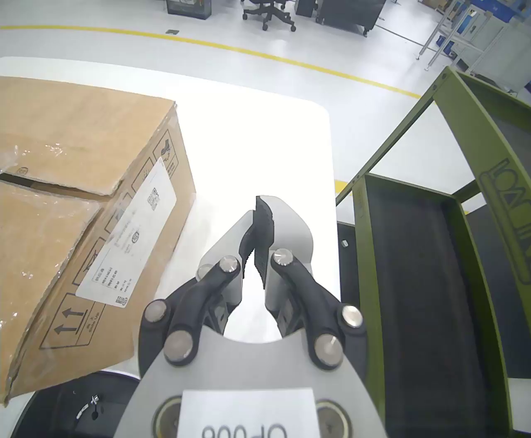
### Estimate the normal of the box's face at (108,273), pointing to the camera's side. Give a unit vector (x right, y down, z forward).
(0.97, 0.22, 0.05)

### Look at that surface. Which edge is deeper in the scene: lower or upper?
Lower.

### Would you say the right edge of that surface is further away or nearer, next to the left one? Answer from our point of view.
Further away.

